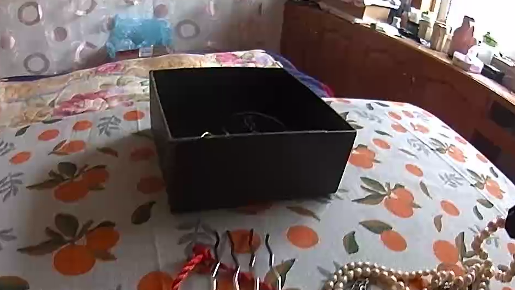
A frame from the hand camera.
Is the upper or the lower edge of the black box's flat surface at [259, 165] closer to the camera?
the upper edge
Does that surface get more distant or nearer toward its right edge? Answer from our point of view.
more distant
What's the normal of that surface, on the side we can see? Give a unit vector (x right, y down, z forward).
x=0.35, y=0.52, z=-0.78
